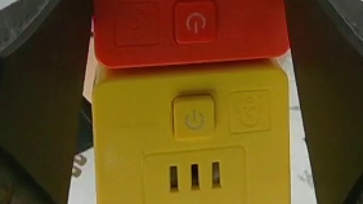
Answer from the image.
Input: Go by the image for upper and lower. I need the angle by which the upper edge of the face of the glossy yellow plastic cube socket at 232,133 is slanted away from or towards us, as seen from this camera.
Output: towards by 27 degrees
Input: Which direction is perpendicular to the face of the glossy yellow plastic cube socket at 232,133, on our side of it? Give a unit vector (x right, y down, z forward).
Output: [0.06, 0.41, -0.91]
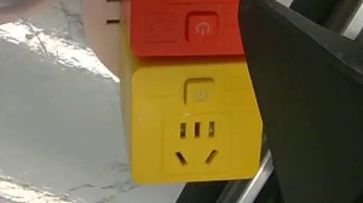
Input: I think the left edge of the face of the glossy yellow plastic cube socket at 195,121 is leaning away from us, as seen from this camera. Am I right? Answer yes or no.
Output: no
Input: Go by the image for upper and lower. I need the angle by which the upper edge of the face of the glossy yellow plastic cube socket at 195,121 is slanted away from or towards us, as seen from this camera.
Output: towards by 34 degrees
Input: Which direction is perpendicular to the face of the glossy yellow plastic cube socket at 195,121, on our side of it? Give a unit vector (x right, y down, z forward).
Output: [0.17, 0.51, -0.84]
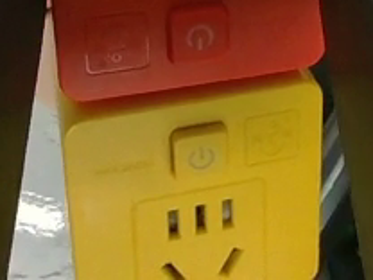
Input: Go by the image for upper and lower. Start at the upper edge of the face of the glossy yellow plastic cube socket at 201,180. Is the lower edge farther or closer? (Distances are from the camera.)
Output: farther
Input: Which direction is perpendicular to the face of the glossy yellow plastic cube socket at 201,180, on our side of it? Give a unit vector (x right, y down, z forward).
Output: [0.24, 0.56, -0.79]
